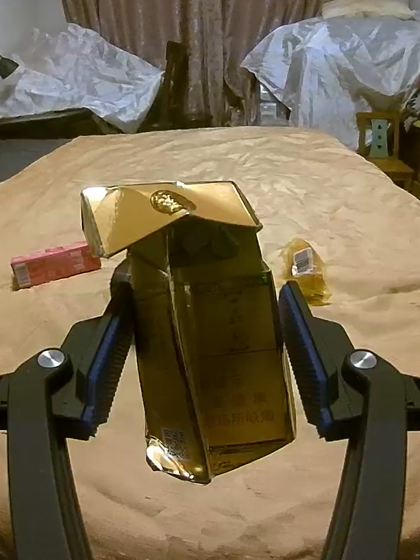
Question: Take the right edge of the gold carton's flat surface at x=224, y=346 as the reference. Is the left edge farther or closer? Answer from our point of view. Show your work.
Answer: Normal (right, down, forward): (0.12, -0.02, -0.99)
Result: closer

